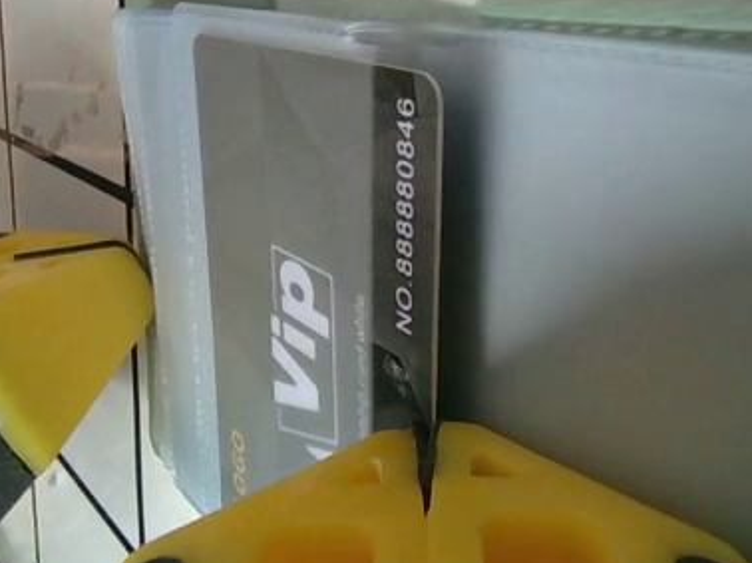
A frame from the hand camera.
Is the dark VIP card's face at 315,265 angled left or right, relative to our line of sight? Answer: Left.
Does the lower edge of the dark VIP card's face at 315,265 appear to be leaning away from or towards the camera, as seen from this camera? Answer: Away.
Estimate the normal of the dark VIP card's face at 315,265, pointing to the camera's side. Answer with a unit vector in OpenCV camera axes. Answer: (-0.79, 0.24, -0.57)
